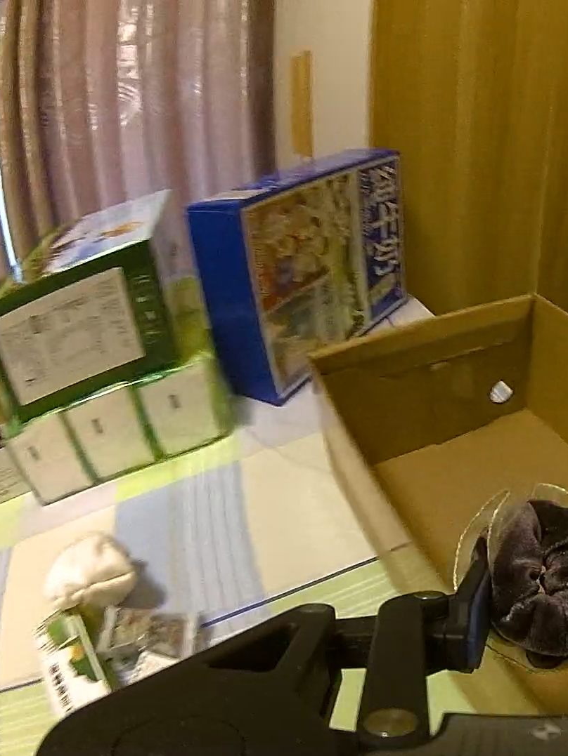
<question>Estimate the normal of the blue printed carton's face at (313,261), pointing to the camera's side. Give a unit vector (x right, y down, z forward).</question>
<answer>[0.72, 0.19, -0.67]</answer>
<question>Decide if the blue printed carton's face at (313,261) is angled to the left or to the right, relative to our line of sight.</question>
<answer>Right.</answer>
